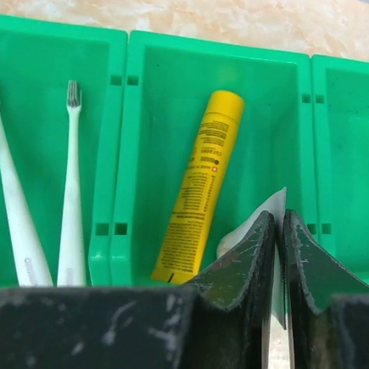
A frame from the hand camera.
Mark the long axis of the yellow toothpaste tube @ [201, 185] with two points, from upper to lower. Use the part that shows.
[227, 91] and [174, 283]
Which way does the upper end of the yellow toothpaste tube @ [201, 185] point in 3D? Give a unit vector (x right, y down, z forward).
(0.26, -0.94, 0.22)
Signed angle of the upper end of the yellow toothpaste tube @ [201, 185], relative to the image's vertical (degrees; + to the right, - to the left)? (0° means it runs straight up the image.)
15
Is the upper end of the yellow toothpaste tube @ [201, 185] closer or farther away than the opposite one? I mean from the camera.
Farther away
